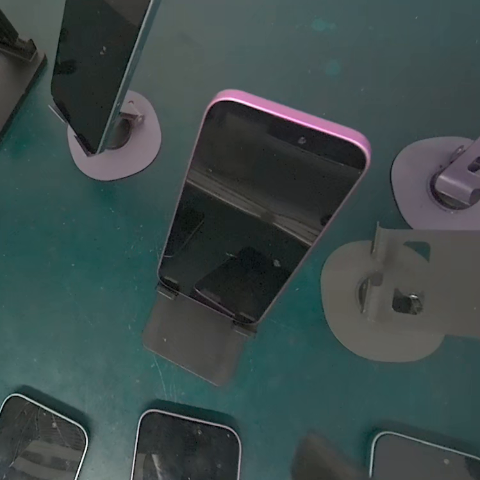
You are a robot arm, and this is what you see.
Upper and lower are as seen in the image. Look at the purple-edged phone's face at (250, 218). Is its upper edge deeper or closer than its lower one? closer
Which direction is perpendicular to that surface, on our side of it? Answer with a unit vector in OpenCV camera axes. x=-0.25, y=0.68, z=-0.69
